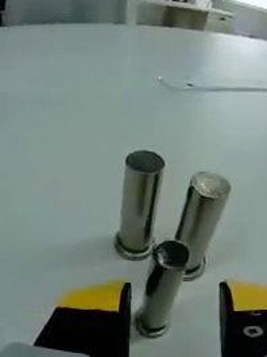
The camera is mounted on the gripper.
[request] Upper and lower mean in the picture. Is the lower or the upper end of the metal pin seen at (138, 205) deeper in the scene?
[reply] lower
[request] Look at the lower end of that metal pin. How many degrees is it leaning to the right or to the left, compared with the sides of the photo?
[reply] left by 6 degrees
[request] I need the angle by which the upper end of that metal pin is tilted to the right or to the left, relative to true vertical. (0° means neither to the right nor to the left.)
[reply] left by 1 degree
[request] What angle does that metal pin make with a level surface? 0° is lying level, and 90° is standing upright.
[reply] 89 degrees
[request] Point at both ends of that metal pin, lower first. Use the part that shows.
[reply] (133, 259) and (145, 150)
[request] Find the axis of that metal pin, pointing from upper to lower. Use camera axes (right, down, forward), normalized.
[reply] x=-0.08, y=0.78, z=0.62
